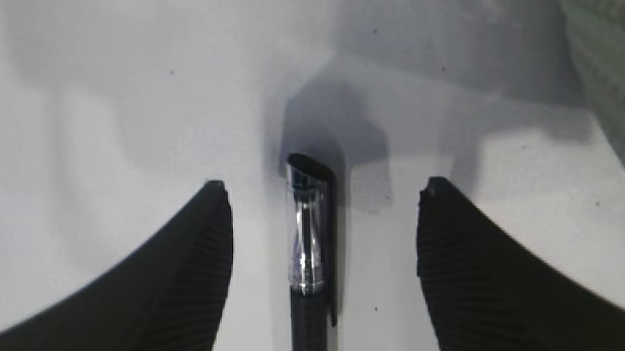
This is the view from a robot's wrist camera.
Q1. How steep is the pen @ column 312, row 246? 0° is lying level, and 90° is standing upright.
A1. 2°.

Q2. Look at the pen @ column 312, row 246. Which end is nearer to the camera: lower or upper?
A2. Upper.

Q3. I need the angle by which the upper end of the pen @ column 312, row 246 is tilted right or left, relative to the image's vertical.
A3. 0°.

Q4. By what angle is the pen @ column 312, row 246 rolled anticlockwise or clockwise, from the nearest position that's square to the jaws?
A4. 0°.

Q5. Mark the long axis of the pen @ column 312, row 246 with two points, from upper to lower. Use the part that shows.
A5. column 312, row 153 and column 312, row 350

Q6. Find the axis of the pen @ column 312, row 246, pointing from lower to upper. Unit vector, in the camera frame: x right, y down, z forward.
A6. [0.00, -0.94, -0.35]

